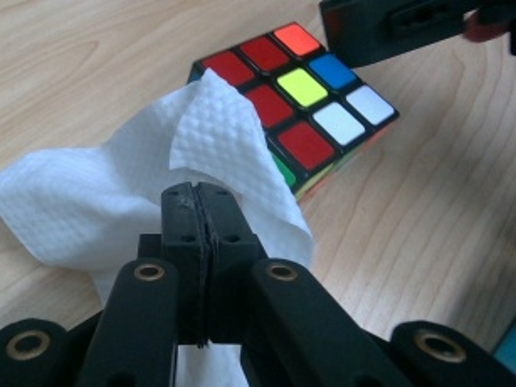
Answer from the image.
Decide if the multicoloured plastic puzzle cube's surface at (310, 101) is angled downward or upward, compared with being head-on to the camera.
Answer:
Upward
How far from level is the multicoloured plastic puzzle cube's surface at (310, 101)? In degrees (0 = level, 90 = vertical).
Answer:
2°
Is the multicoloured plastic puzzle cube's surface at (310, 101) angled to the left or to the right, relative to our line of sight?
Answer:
To the right
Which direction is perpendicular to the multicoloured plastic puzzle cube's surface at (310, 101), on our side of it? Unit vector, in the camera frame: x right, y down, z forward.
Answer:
(0.35, -0.48, -0.80)
